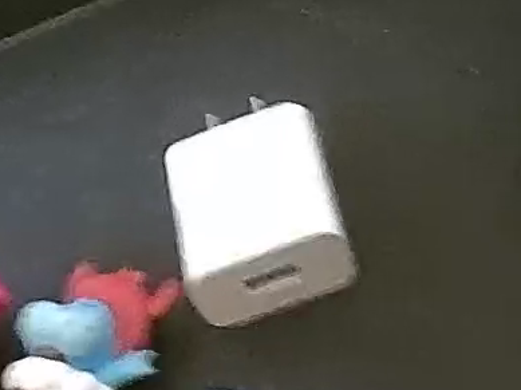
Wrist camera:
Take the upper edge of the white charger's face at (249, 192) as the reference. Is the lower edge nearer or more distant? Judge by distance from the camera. nearer
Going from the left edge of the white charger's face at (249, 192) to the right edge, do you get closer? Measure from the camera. yes
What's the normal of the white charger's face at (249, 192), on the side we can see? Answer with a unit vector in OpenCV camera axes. x=-0.32, y=-0.63, z=-0.71
